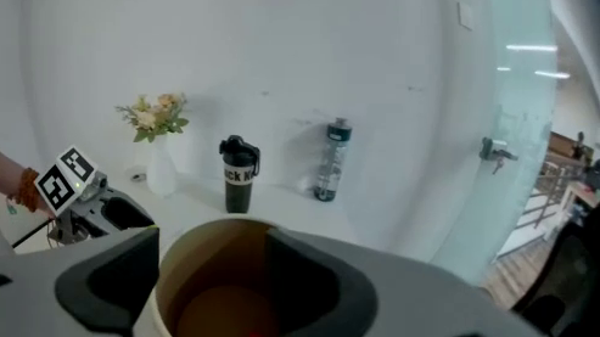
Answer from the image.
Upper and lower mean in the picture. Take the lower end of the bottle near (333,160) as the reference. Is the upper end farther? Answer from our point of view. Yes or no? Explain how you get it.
Ends: upper (341,119); lower (322,201)
Axis, lower to upper (right, down, forward): x=0.15, y=-0.87, z=-0.47
Result: no
